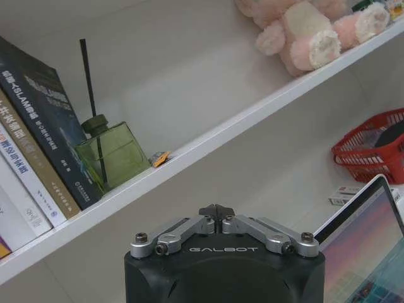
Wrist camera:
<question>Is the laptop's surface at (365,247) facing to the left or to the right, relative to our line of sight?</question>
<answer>Right.</answer>
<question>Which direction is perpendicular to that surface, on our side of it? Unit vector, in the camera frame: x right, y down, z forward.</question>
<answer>x=0.34, y=-0.04, z=-0.94</answer>
